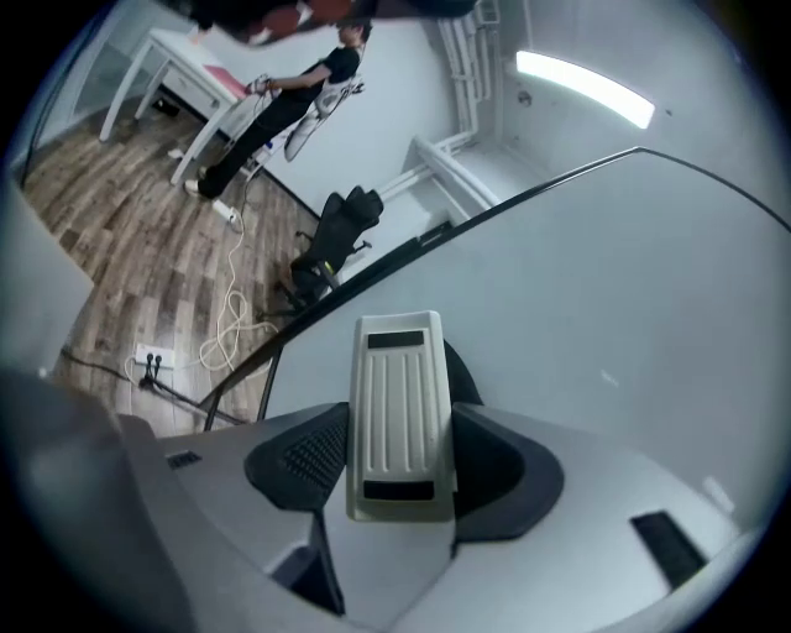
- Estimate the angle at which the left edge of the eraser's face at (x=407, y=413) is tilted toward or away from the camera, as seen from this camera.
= Away by 7°
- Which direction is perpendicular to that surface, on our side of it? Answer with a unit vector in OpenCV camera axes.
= (-0.18, -0.45, -0.87)
